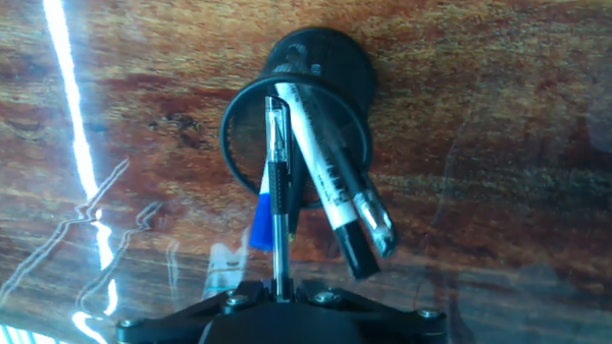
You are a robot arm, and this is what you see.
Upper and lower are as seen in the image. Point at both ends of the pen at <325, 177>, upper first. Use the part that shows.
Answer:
<283, 81> and <368, 276>
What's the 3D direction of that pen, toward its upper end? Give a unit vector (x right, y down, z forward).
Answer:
x=-0.37, y=-0.89, z=0.26
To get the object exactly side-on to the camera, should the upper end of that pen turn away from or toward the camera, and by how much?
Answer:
turn it 15 degrees toward the camera
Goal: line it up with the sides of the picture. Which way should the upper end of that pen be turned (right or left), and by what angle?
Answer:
turn it 24 degrees right
